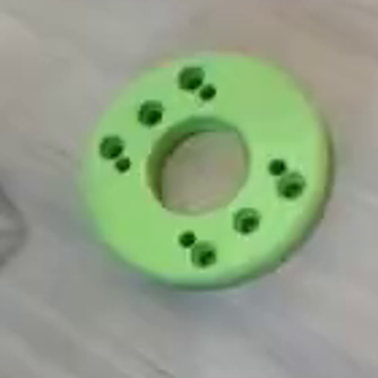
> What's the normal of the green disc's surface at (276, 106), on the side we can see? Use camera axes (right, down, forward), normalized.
x=-0.16, y=-0.21, z=-0.96
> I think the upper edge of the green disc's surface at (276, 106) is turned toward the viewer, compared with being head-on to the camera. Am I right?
No.
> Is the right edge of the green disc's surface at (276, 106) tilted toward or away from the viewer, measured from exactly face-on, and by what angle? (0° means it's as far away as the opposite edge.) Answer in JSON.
{"direction": "toward", "degrees": 5}
